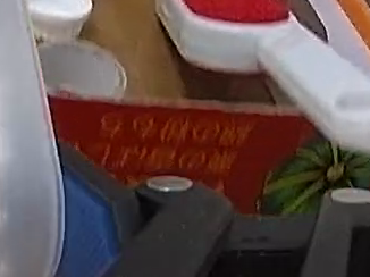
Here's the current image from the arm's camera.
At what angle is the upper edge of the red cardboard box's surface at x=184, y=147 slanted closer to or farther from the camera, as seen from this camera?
48° closer
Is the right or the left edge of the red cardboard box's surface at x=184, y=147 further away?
right
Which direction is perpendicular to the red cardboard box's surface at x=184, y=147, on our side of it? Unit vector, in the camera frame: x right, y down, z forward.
(0.25, 0.71, -0.66)
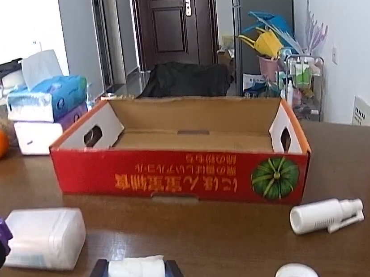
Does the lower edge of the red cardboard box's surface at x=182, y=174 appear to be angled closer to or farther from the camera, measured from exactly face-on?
farther
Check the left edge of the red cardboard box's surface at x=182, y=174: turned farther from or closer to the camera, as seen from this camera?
farther
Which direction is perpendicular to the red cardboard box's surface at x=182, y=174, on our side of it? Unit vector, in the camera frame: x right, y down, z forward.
(-0.13, 0.43, -0.89)
